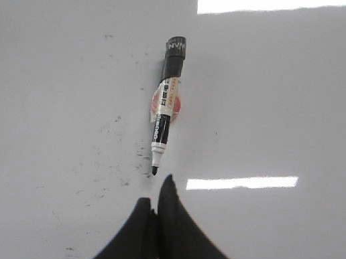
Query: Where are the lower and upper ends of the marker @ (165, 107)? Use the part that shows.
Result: (153, 174) and (177, 36)
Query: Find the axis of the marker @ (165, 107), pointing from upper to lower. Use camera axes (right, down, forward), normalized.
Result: x=-0.16, y=0.97, z=-0.19
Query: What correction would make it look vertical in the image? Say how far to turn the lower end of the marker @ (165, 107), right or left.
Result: Turn it right by 10°
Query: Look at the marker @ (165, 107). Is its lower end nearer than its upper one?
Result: Yes
